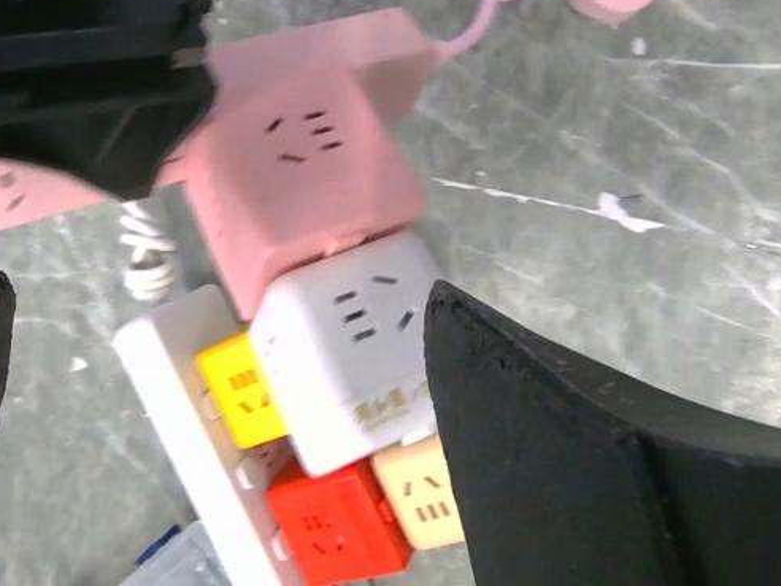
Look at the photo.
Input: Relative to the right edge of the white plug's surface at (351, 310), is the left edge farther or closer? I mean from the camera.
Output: Closer.
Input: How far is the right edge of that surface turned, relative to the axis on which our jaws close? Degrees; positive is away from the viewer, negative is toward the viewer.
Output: 5
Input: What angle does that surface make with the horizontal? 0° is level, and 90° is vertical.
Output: 43 degrees.
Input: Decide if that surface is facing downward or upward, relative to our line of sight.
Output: Up.
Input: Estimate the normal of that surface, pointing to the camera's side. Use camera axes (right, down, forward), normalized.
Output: [0.28, -0.33, -0.90]
